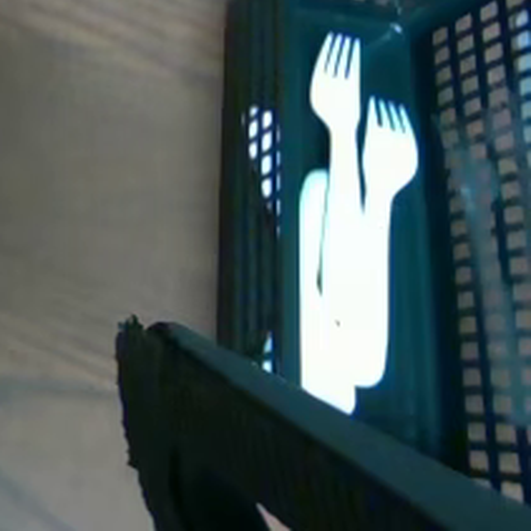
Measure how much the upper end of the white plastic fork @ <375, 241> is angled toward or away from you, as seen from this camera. 20° away
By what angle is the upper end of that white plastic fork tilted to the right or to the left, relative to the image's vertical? 8° right
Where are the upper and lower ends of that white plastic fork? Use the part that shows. <395, 100> and <355, 384>
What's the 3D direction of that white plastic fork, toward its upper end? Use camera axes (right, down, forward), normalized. x=0.20, y=-0.94, z=0.29
